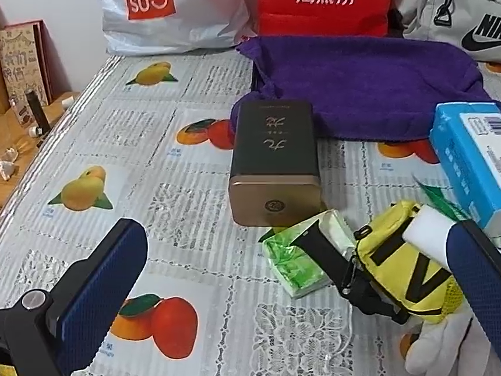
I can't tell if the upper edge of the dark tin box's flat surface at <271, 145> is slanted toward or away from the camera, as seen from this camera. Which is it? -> away
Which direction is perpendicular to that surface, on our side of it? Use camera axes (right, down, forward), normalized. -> x=-0.06, y=-0.64, z=-0.77
